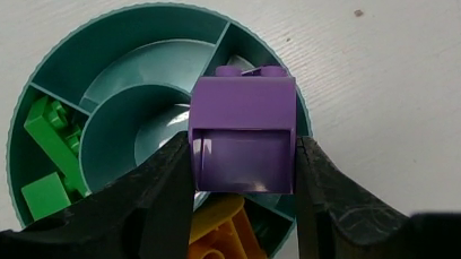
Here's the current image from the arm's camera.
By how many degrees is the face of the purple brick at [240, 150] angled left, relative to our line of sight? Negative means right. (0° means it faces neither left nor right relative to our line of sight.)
5

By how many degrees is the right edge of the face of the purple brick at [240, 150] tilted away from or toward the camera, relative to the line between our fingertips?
Toward the camera by 2°.

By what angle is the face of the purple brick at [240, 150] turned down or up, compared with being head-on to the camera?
Down by 8°.

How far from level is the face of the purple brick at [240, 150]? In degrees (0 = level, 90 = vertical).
8°.

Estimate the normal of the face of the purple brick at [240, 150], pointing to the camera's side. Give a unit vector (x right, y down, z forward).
x=-0.11, y=0.09, z=-0.99

